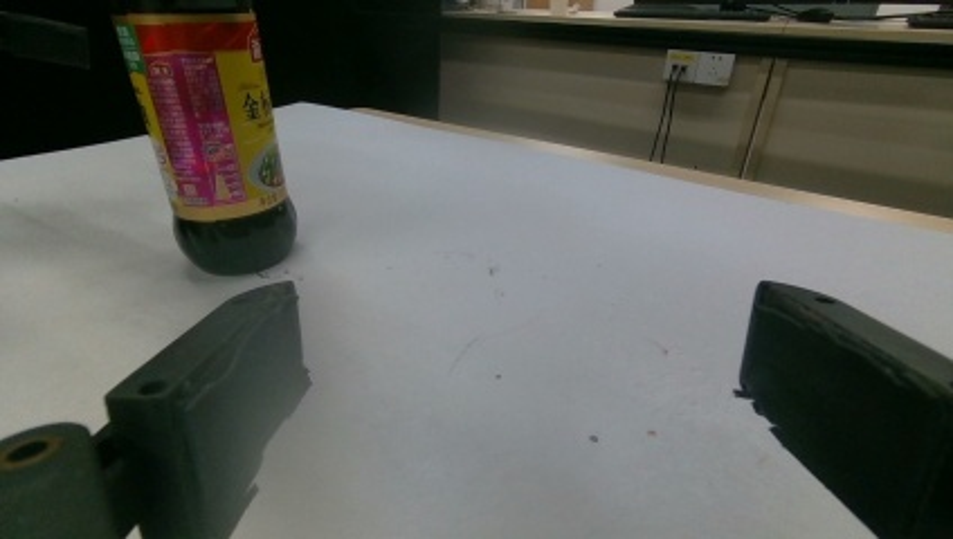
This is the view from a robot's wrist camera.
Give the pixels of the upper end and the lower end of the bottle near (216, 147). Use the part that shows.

(179, 0) and (247, 273)

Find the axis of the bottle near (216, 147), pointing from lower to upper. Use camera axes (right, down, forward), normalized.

(-0.02, -0.90, -0.44)

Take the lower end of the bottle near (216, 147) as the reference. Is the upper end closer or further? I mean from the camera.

Closer

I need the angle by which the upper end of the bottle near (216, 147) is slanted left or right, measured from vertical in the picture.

Left by 14°

